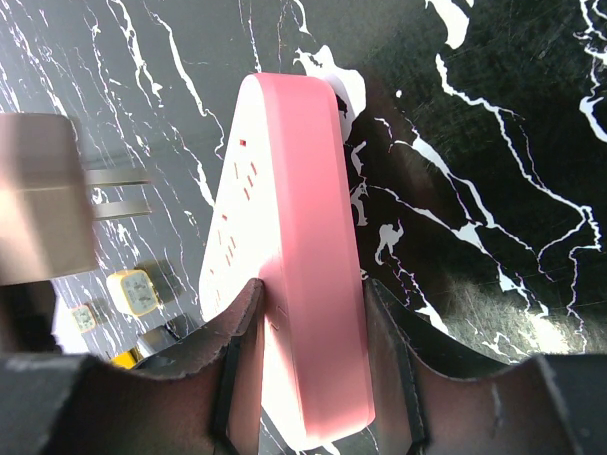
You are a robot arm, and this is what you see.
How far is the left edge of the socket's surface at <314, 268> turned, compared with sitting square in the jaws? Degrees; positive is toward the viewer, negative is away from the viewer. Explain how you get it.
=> Normal (right, down, forward): (0.21, -0.05, -0.98)
Line between the fingertips: (1.00, -0.01, -0.06)
Result: 15
